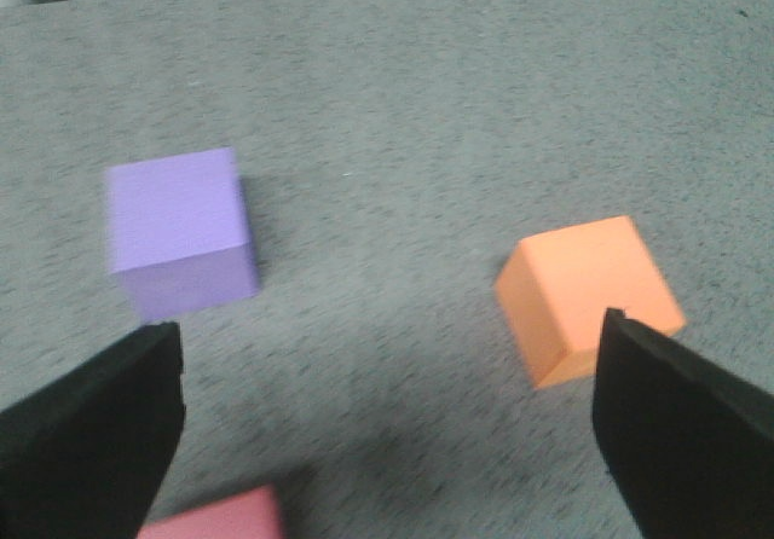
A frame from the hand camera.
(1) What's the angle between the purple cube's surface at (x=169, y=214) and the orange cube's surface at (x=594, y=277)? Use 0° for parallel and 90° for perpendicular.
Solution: 0°
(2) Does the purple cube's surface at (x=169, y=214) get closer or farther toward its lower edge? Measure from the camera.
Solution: closer
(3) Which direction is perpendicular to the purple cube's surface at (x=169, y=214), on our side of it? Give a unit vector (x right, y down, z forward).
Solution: (0.06, -0.45, -0.89)
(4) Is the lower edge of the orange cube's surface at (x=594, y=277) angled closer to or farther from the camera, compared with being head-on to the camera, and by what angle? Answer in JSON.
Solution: {"direction": "closer", "degrees": 28}
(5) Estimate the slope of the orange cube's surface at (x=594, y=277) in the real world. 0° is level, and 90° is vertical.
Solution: 1°
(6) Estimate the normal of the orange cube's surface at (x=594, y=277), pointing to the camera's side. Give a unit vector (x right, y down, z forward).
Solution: (0.06, -0.45, -0.89)
